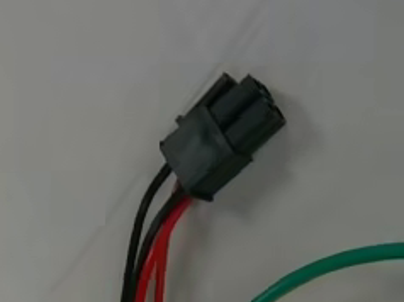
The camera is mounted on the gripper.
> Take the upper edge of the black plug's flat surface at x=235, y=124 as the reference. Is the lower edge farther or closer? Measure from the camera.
Closer.
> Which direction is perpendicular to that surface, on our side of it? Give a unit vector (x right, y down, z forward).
(-0.29, -0.21, -0.93)
